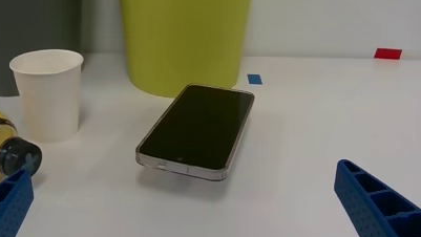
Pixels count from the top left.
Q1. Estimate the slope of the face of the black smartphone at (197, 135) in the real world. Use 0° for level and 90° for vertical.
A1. 1°

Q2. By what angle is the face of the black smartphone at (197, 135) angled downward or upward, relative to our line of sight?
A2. 59° up

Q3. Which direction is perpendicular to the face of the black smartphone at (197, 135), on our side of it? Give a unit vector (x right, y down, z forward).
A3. x=0.06, y=-0.88, z=-0.48

